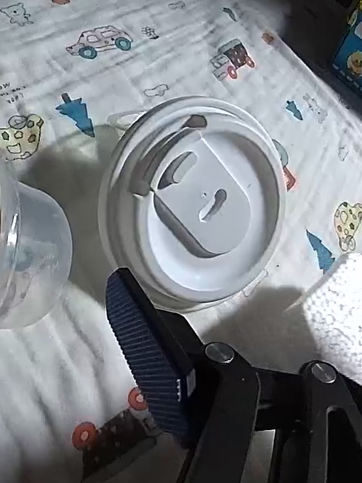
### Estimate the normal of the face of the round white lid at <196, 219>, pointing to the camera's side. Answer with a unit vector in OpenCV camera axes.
[0.45, 0.28, -0.85]

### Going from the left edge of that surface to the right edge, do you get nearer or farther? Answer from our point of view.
farther

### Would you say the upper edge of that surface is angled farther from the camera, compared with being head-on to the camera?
no

